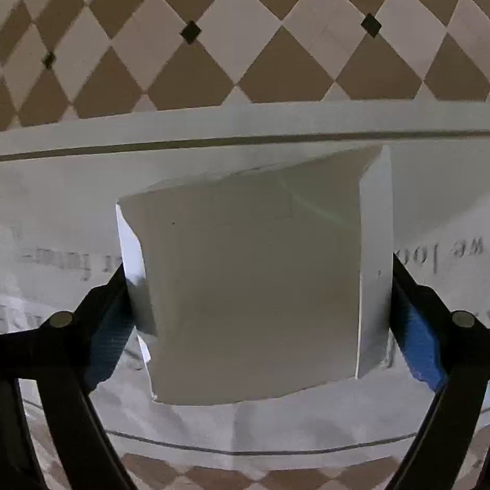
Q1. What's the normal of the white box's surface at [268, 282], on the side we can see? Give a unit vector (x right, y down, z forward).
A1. [-0.04, 0.19, -0.98]

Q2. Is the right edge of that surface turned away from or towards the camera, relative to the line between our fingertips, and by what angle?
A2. 0 deg.

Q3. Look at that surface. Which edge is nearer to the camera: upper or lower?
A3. The upper edge.

